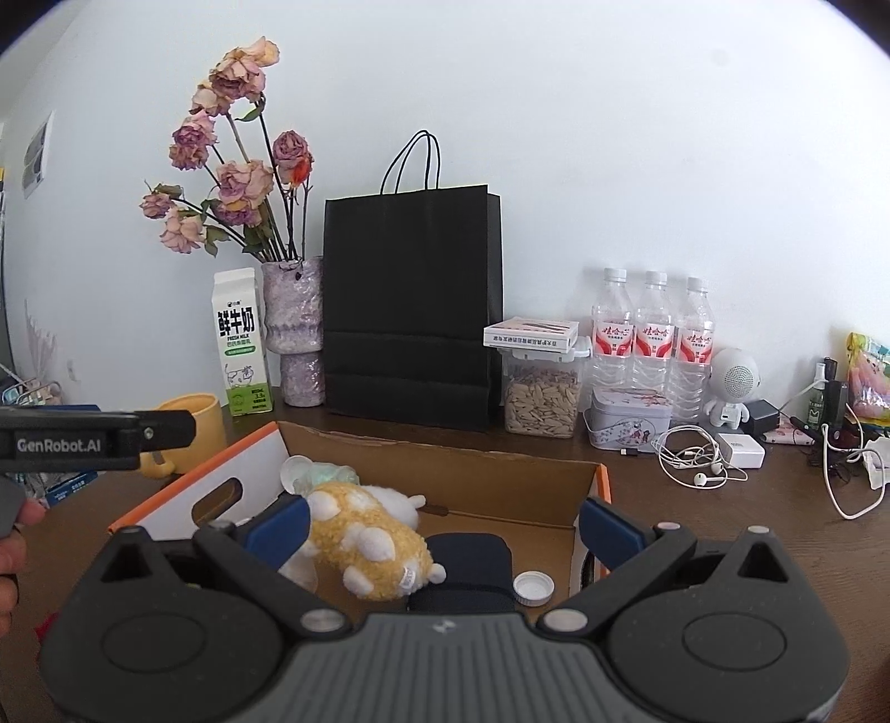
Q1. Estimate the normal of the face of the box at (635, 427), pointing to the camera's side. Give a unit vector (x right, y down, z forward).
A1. (-0.17, 0.13, -0.98)

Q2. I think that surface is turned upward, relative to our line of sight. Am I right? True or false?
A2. false

